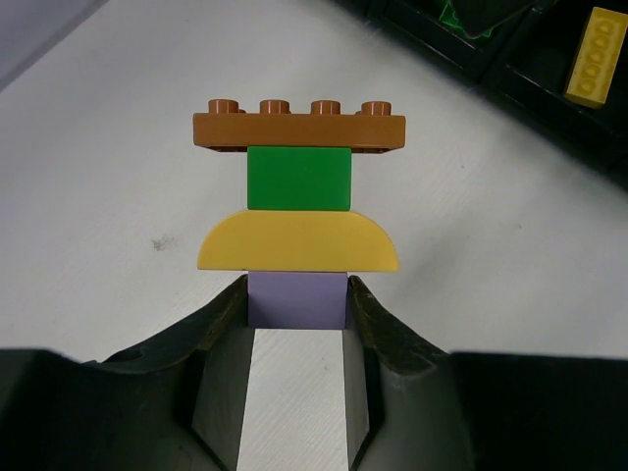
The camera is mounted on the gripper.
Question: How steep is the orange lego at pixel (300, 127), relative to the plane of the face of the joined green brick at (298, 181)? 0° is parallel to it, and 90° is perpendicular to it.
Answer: 0°.

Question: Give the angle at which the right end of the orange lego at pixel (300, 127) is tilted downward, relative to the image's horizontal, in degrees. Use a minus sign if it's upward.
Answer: 0

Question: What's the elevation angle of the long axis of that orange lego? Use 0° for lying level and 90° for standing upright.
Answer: 6°.

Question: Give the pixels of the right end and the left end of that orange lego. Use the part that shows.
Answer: (405, 127) and (193, 127)

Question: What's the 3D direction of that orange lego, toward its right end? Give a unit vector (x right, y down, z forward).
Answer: (1.00, -0.01, 0.03)

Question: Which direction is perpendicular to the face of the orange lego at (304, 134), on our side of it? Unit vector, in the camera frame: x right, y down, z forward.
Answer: (0.02, 0.12, -0.99)

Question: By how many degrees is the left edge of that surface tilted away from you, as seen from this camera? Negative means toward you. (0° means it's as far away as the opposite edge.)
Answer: 0

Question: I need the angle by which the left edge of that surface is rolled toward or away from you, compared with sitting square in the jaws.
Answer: Toward by 1°.

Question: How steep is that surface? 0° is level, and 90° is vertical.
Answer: 23°.

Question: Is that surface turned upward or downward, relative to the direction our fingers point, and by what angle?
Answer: Up by 43°.

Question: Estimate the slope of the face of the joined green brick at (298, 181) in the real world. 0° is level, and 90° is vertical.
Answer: 20°.

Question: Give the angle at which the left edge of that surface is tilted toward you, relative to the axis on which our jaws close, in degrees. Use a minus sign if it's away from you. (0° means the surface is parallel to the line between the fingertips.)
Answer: 1

